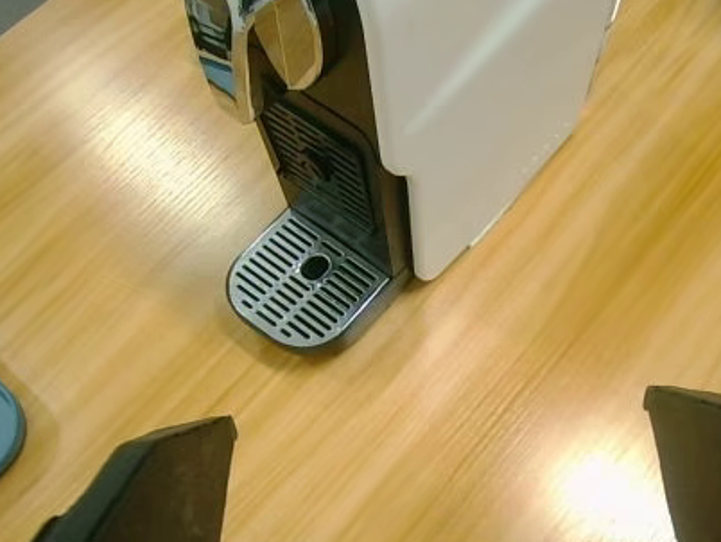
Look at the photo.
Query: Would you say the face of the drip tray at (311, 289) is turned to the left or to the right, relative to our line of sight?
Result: Left.
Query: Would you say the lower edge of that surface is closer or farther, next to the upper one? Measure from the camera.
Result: Closer.
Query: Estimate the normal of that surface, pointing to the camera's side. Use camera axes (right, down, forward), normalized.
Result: [-0.11, -0.56, -0.82]
